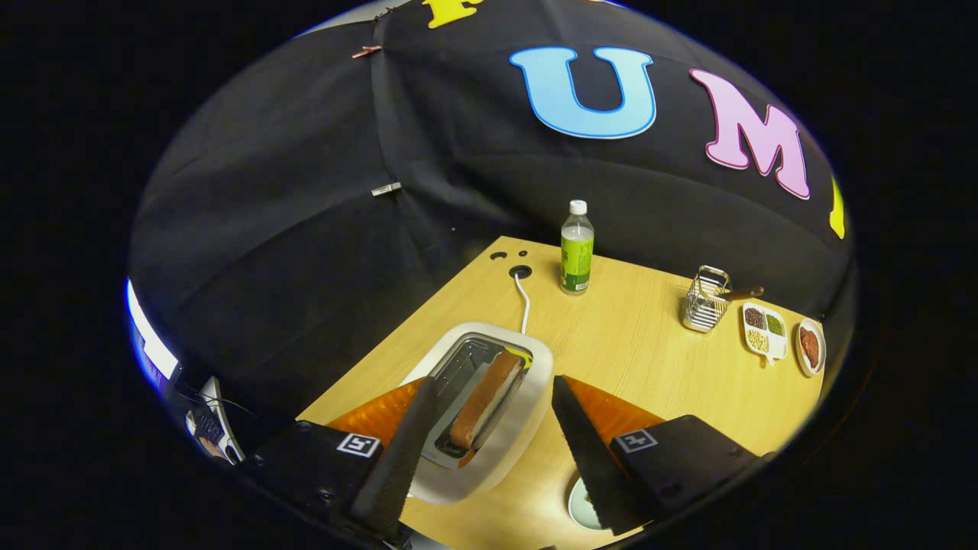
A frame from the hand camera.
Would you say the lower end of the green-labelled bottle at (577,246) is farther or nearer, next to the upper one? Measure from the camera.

farther

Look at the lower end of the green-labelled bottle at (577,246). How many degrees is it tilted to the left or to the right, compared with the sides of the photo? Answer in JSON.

{"direction": "left", "degrees": 1}

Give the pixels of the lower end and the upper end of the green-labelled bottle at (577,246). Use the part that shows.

(575,292) and (576,199)

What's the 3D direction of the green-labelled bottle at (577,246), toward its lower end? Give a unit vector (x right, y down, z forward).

(0.11, 0.91, 0.39)

